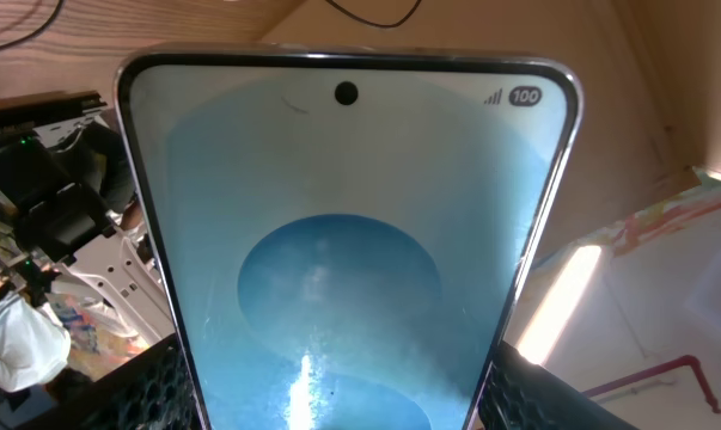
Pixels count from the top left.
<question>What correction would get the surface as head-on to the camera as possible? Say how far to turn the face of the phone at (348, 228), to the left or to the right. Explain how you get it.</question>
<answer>Normal (right, down, forward): (0.03, 0.47, -0.88)
Result: 0 degrees</answer>
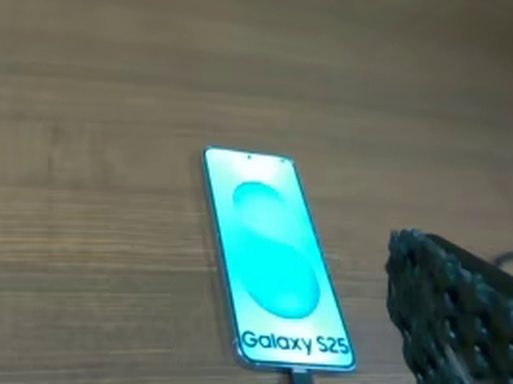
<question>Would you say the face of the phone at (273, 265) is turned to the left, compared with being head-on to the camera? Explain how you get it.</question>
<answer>Normal (right, down, forward): (0.38, -0.58, -0.72)
Result: no</answer>
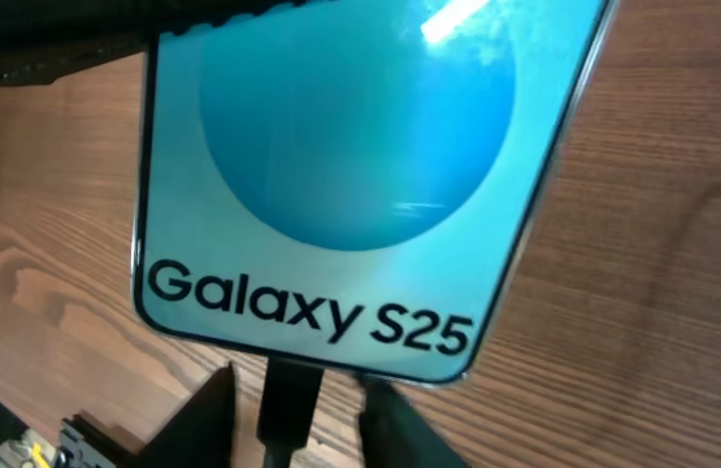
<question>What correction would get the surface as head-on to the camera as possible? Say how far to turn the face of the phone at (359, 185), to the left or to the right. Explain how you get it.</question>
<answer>Normal (right, down, forward): (0.07, 0.26, -0.96)
Result: turn it 4 degrees left</answer>
